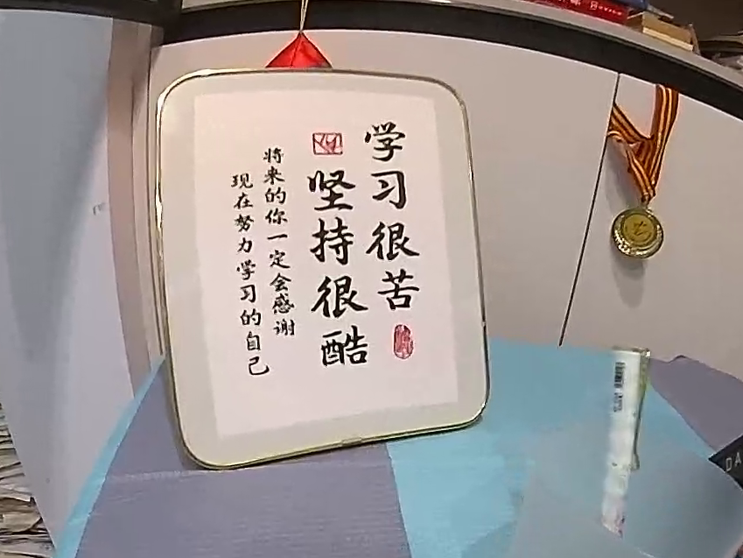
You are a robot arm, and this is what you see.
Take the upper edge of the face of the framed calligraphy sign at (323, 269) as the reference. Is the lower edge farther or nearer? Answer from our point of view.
Nearer
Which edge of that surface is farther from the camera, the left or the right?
Right
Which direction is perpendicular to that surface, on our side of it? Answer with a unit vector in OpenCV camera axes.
[0.33, -0.16, -0.93]
